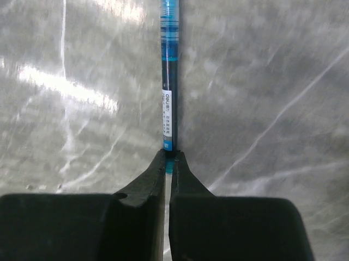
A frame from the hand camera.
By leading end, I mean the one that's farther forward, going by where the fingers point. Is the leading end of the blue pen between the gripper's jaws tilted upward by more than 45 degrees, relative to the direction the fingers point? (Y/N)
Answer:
Y
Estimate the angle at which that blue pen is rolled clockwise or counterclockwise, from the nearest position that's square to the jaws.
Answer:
1 degree CW
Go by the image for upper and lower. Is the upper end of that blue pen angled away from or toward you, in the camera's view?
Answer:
Toward
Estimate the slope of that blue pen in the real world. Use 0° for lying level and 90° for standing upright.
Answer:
1 degree
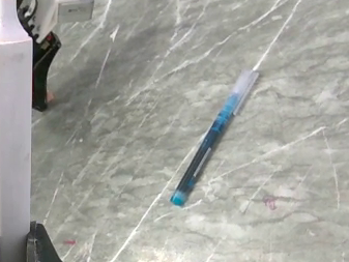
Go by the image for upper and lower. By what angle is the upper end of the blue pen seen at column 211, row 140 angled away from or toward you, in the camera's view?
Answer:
19 degrees away
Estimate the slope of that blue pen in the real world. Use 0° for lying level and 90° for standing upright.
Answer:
0 degrees
